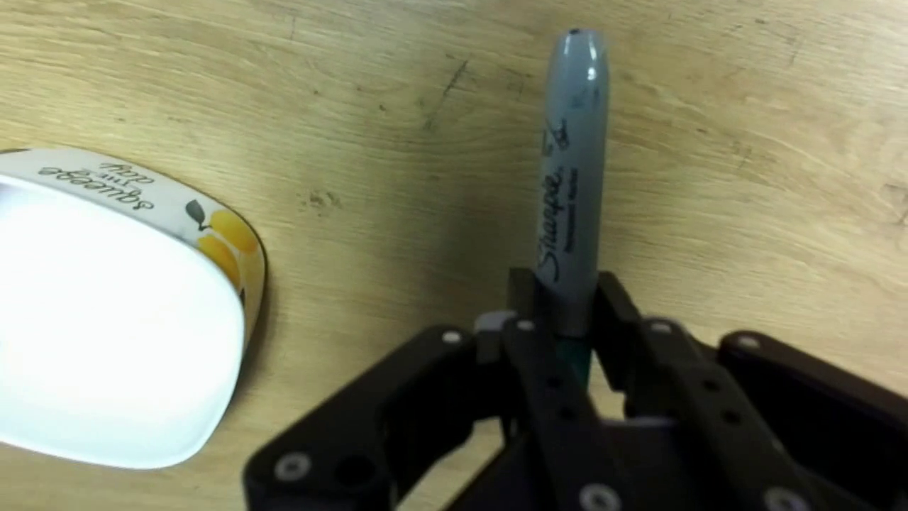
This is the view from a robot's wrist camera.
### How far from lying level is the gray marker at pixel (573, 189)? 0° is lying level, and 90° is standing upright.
15°

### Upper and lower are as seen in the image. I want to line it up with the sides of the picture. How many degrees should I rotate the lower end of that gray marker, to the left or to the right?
turn it 3° right

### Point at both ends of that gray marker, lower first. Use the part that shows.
(565, 337) and (582, 28)

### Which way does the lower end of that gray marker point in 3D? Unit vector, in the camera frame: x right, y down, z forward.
[0.00, 0.98, 0.22]

